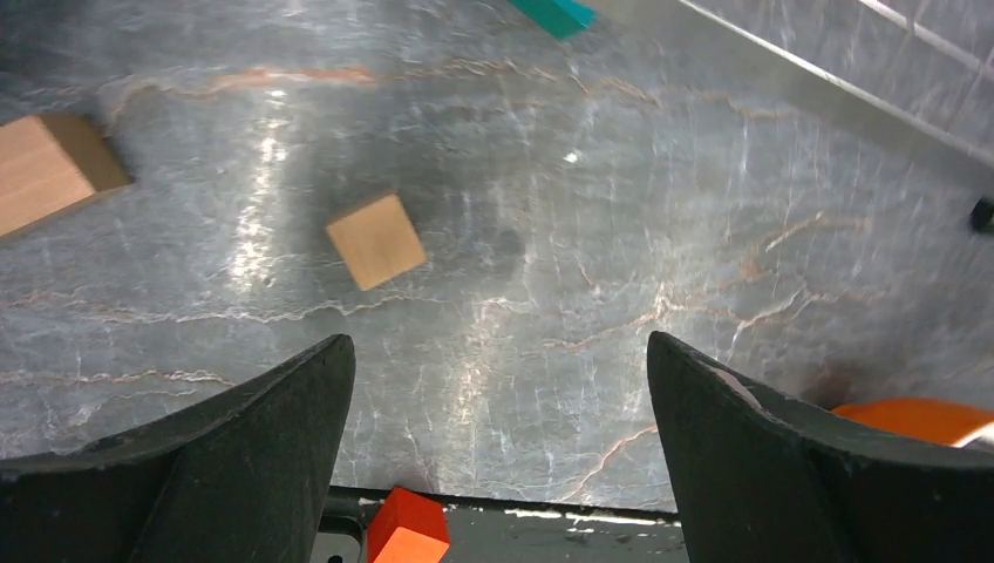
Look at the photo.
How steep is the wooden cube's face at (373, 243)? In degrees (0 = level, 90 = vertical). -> 1°
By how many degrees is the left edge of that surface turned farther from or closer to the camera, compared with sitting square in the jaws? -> closer to the camera by 14°
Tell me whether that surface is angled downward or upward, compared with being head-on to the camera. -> downward
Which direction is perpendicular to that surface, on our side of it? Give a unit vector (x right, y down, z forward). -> [0.24, 0.29, -0.93]
